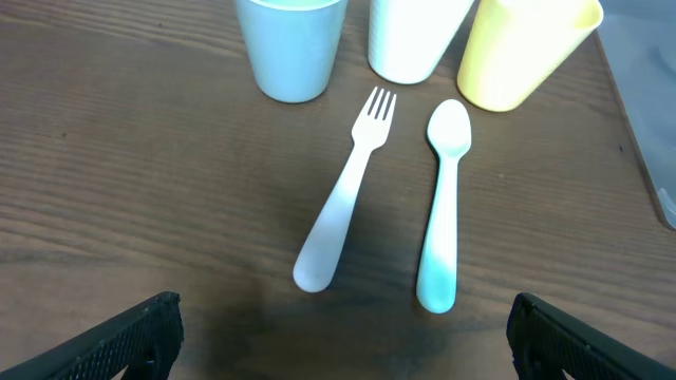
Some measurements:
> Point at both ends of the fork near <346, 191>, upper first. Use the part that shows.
<386, 90> and <305, 291>
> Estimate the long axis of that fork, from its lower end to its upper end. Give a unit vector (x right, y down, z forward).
[0.33, -0.78, 0.53]
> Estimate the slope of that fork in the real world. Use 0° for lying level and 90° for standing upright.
1°.
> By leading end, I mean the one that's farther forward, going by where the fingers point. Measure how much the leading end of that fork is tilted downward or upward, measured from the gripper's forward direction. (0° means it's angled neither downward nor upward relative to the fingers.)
30° up.
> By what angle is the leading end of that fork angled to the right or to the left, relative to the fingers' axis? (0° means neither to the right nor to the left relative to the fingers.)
21° right.
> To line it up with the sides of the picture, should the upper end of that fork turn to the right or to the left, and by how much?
Turn it 22° left.
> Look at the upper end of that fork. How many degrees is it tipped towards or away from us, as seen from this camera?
36° away.
